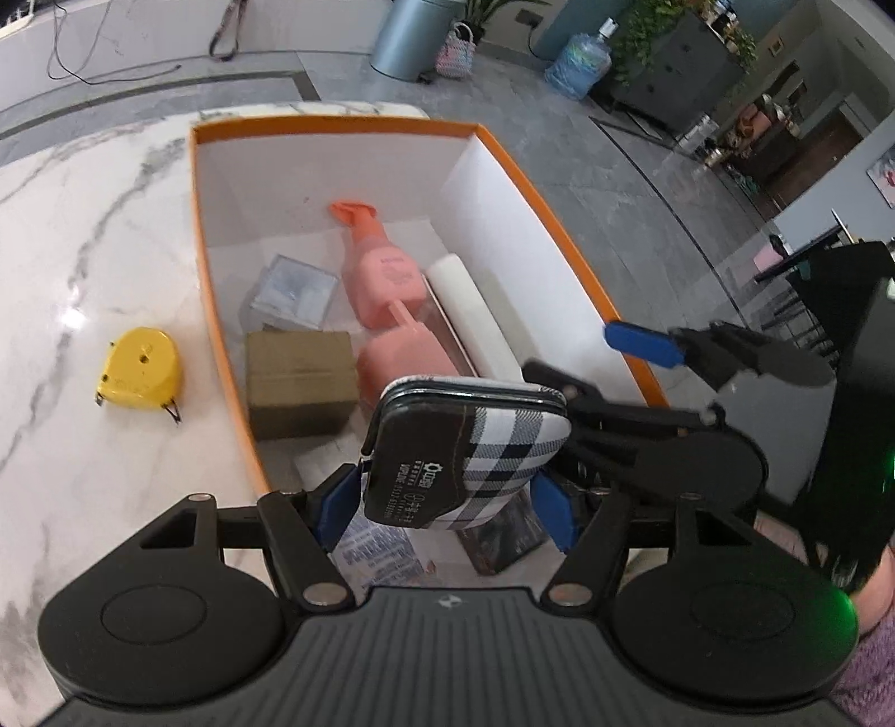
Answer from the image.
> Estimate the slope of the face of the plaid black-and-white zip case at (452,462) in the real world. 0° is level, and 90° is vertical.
65 degrees
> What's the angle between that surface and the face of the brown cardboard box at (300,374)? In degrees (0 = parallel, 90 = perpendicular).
66 degrees
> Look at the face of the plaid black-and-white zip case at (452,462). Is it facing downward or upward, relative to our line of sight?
Downward
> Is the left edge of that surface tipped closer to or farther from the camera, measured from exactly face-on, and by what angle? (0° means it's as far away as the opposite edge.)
3 degrees closer to the camera
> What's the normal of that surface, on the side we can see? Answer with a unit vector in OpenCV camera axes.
x=0.03, y=0.58, z=-0.81
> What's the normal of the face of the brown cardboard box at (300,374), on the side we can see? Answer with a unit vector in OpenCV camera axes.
x=0.41, y=-0.45, z=-0.80
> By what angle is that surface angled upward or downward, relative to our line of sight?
25 degrees upward
